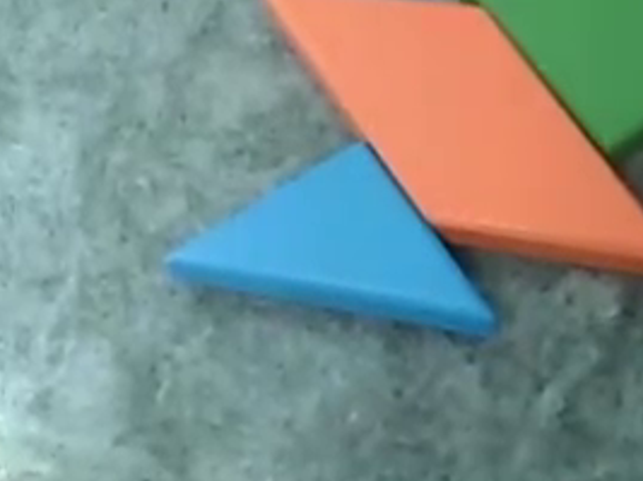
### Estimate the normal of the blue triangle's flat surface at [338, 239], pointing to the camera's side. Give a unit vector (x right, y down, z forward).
x=-0.02, y=-0.39, z=-0.92

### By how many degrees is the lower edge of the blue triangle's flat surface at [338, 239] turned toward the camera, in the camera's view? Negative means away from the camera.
23

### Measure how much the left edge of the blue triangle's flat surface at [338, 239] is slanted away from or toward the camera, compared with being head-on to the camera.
1° away from the camera.

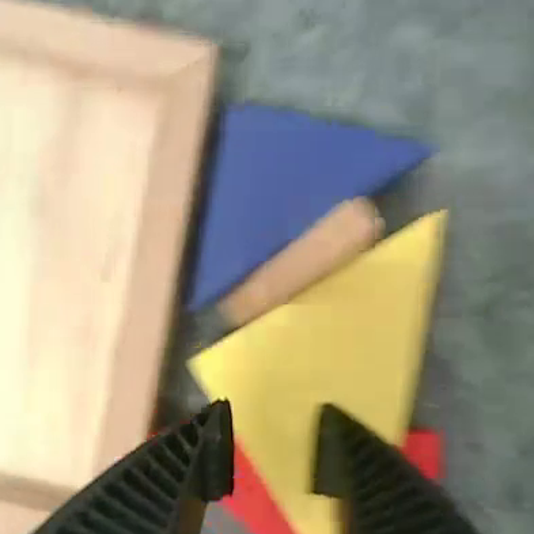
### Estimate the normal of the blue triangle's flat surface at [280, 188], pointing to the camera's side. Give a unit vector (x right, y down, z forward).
x=-0.03, y=-0.03, z=-1.00

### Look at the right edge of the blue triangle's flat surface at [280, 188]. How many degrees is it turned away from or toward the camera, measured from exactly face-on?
0°.

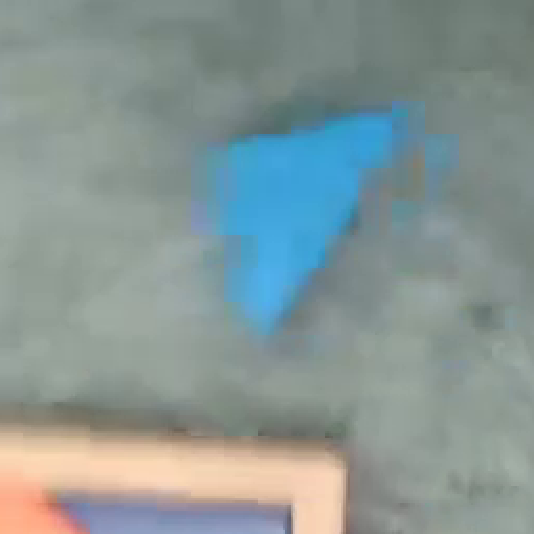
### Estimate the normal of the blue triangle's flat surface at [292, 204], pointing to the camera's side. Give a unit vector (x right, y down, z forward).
x=-0.12, y=0.11, z=-0.99

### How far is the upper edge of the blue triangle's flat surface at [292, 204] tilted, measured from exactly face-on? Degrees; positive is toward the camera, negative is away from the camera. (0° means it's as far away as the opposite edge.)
3

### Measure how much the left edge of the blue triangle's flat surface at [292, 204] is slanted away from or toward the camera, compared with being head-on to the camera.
6° away from the camera.

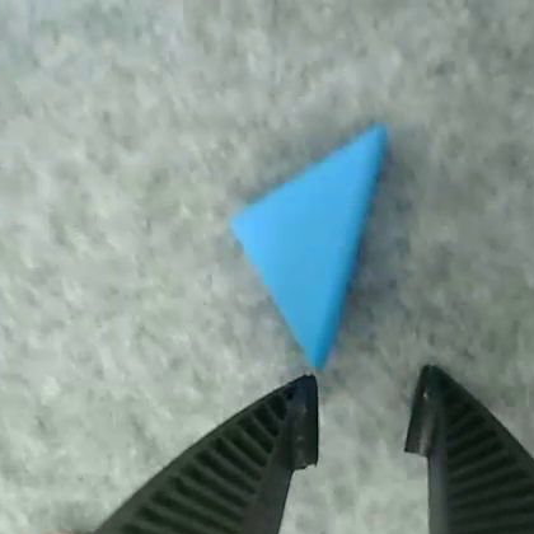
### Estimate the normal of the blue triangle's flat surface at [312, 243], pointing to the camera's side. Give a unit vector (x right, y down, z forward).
x=-0.33, y=0.11, z=-0.94

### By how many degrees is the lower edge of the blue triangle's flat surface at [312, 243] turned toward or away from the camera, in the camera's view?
4° away from the camera.

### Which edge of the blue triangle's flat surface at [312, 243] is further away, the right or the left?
The left edge.

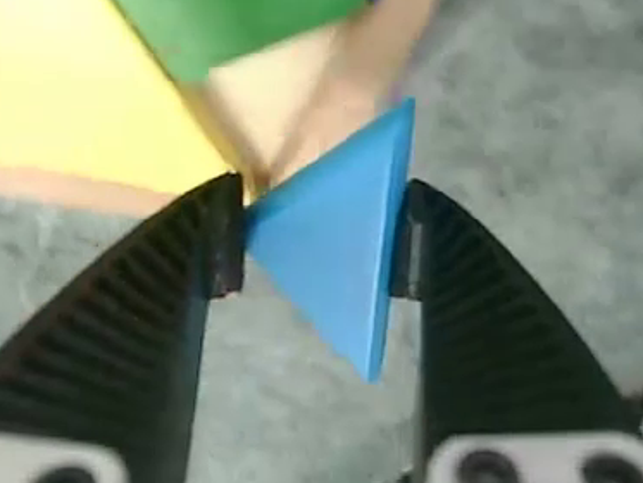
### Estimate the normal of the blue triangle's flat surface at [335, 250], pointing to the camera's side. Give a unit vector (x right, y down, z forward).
x=-0.38, y=0.39, z=-0.84

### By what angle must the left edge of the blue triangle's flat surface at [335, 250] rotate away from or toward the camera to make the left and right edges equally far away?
Turn it 23° toward the camera.

